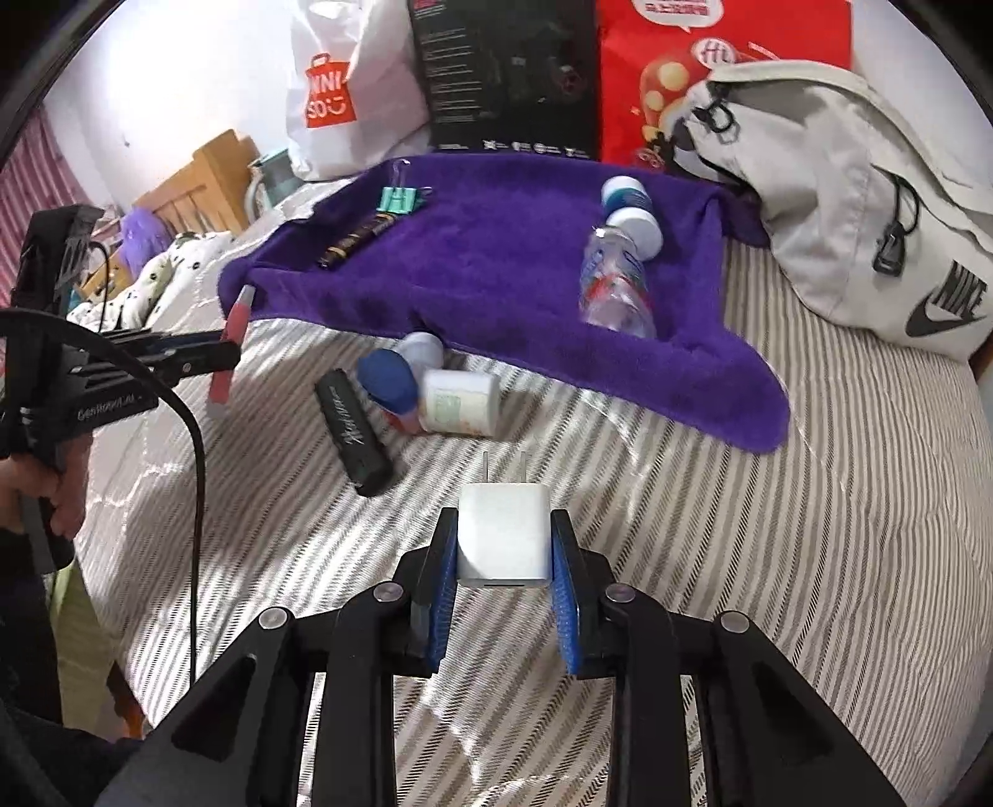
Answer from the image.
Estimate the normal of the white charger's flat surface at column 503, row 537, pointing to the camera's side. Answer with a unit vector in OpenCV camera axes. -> (-0.03, -0.54, -0.84)
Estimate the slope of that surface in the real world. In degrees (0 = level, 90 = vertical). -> 6 deg
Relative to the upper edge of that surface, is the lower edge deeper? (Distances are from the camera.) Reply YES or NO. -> NO
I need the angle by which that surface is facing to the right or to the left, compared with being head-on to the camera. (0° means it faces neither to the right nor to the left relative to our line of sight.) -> Left by 1 deg
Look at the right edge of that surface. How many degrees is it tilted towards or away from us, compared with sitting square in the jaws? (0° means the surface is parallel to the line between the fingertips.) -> Towards by 1 deg
